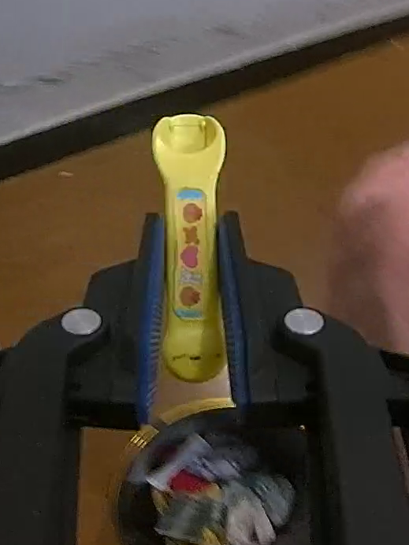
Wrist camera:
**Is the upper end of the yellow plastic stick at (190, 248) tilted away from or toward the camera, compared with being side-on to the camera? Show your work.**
Ends: upper (189, 114); lower (193, 382)
Axis, lower to upper (right, down, forward): x=-0.02, y=-0.99, z=0.14
Result: Away

